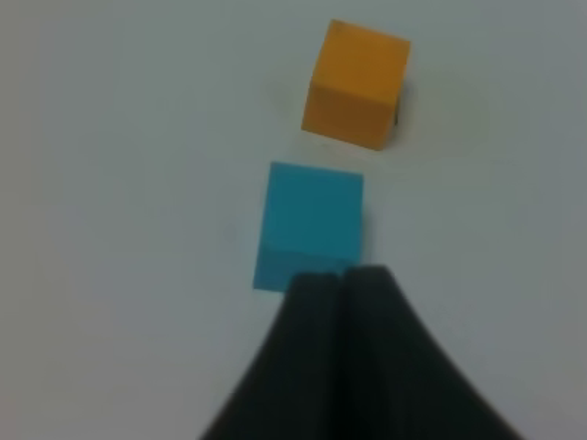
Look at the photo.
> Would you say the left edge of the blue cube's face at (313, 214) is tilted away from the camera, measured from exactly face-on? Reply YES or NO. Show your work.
Normal (right, down, forward): (0.12, -0.48, -0.87)
Result: NO
